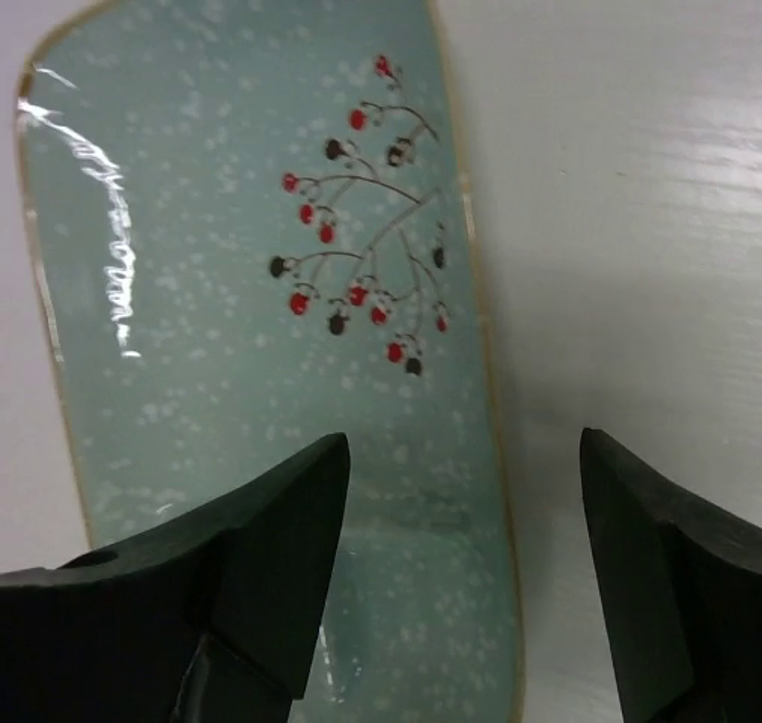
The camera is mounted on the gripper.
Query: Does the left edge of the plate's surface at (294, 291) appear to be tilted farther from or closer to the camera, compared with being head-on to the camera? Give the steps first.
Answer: Normal (right, down, forward): [-0.41, 0.13, -0.90]
Result: farther from the camera
